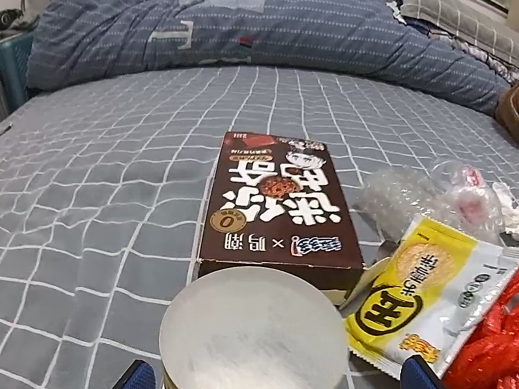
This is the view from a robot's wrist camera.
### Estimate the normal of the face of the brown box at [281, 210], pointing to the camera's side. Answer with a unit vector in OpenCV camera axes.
x=0.10, y=-0.79, z=-0.60

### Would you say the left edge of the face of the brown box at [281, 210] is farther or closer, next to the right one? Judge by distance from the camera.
closer

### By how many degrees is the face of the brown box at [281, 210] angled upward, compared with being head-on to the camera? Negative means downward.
50

